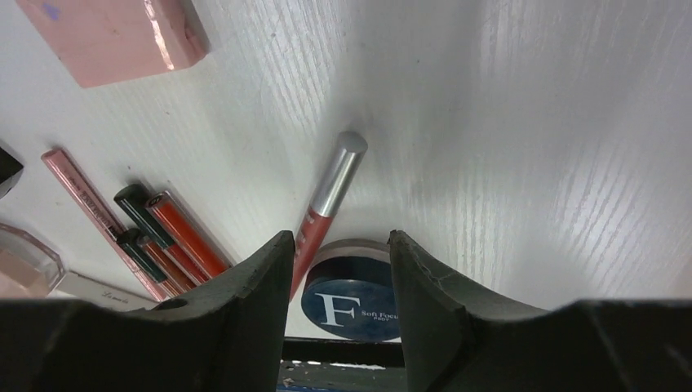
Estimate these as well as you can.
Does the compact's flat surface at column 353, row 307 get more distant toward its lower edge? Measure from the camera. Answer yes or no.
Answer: Yes.
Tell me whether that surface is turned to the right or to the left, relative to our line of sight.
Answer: Left.
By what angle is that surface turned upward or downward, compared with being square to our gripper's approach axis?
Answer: 10° up.
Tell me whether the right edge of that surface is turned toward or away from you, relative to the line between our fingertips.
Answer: Toward.
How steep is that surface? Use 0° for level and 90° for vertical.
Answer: 2°.
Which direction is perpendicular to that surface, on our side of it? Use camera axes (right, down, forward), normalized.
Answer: x=-0.16, y=0.64, z=-0.75
